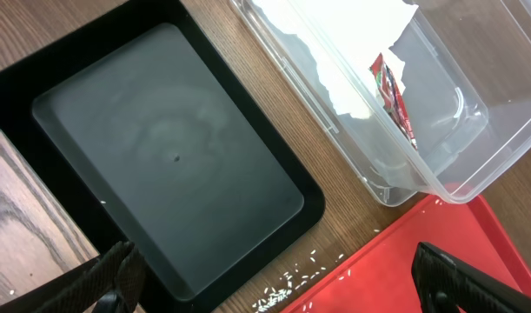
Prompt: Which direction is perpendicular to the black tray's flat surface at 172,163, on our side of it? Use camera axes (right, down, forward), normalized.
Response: [0.14, -0.09, -0.99]

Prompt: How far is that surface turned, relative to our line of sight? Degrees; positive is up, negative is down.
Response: 4

